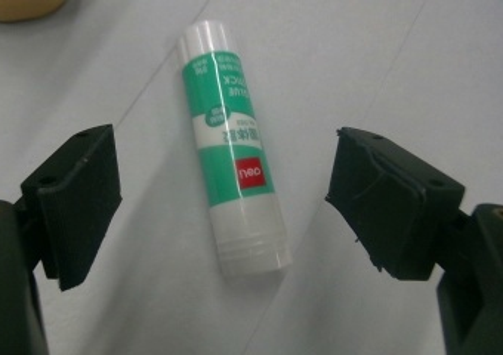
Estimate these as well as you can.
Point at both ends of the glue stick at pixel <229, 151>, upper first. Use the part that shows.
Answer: <198, 22> and <258, 275>
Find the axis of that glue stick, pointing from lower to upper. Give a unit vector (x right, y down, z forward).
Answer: [-0.23, -0.97, 0.11]
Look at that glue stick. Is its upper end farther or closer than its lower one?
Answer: Farther
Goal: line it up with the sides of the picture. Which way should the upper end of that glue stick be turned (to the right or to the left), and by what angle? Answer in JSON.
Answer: {"turn": "right", "degrees": 13}
